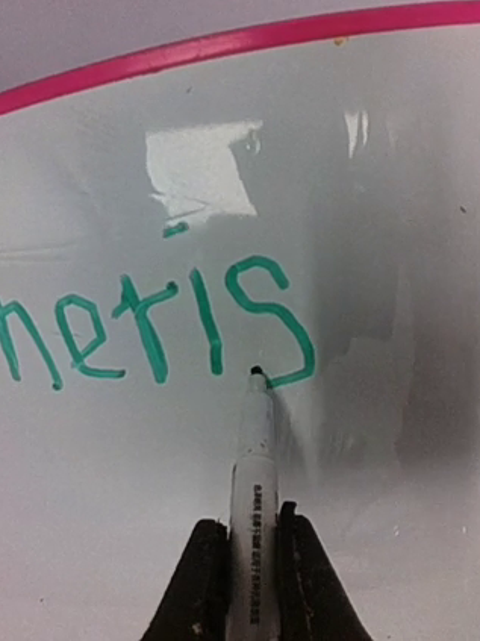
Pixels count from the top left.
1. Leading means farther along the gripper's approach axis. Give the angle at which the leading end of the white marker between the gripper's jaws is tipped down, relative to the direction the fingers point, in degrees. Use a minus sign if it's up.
8
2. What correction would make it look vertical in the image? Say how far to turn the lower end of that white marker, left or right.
turn it 2° right
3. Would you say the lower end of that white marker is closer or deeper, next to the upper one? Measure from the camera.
closer
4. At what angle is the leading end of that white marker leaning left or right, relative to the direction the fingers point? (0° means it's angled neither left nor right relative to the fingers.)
2° right
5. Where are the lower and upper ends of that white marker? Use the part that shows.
(x=250, y=640) and (x=259, y=367)
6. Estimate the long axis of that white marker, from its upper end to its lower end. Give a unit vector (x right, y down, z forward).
(-0.05, 0.40, -0.92)
